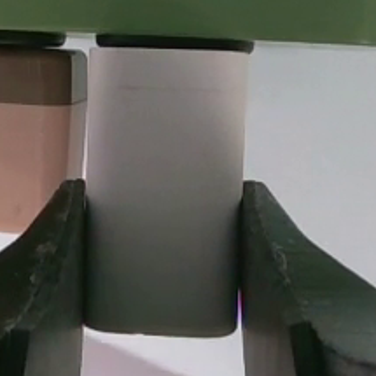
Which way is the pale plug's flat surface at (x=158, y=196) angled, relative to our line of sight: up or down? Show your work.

Normal (right, down, forward): [-0.01, 0.17, -0.99]
Result: Down

